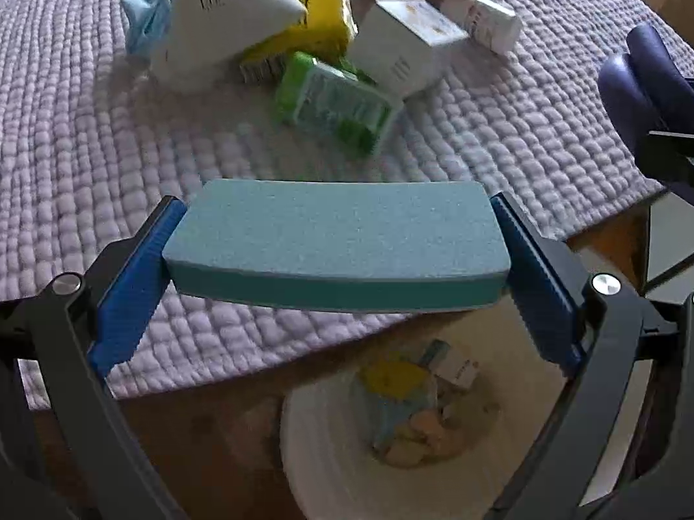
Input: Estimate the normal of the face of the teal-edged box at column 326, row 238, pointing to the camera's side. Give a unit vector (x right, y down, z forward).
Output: x=-0.02, y=-0.68, z=-0.73
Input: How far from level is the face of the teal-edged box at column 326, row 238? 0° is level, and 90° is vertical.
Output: 24 deg
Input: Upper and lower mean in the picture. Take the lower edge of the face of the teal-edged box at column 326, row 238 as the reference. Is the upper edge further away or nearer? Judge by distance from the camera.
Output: Further away
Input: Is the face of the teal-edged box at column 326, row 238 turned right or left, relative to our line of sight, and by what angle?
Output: 4 deg left
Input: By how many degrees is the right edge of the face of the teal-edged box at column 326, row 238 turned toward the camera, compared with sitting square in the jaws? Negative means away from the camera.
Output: 3
